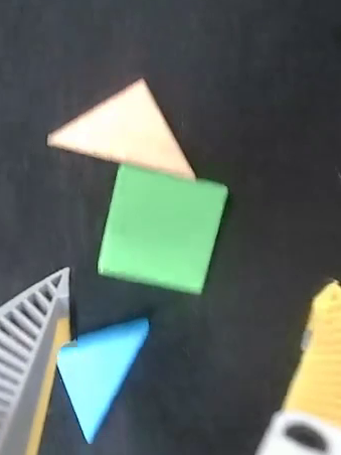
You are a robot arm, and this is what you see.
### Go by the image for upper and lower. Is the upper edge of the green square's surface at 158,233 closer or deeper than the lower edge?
closer

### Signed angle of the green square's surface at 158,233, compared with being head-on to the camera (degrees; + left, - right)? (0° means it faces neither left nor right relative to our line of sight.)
-10

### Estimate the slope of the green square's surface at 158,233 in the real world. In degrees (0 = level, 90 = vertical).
5°

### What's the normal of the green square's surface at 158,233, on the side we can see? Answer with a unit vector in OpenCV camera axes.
(0.20, 0.17, -0.96)

